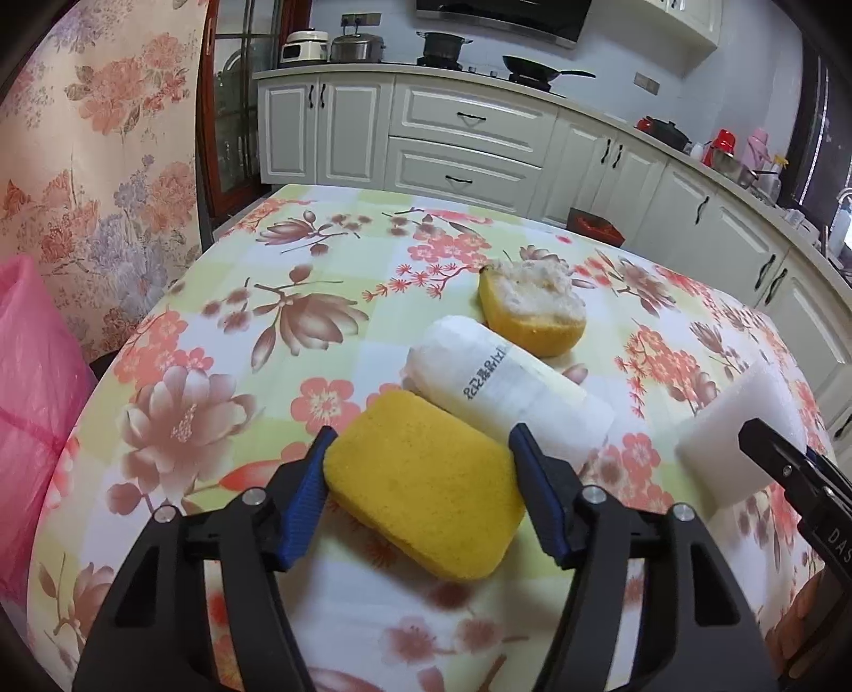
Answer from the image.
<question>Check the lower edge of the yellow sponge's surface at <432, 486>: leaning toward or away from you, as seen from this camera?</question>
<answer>Toward me.</answer>
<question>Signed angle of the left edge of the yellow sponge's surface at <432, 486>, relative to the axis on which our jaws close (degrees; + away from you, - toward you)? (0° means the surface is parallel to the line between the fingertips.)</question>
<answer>-6</answer>
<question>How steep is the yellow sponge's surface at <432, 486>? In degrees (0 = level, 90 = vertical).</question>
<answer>5°.</answer>
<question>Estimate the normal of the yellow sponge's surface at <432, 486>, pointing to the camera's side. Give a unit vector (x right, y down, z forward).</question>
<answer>(0.12, -0.61, -0.79)</answer>
